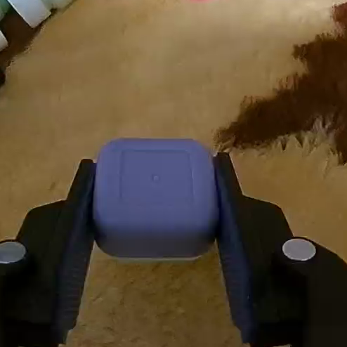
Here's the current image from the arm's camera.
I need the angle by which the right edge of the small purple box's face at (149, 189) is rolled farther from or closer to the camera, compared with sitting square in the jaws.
closer by 4 degrees
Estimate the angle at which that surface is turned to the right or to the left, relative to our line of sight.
left by 5 degrees
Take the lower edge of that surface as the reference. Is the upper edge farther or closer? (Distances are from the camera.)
farther
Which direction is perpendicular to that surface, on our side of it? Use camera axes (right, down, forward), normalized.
(-0.03, -0.42, -0.91)
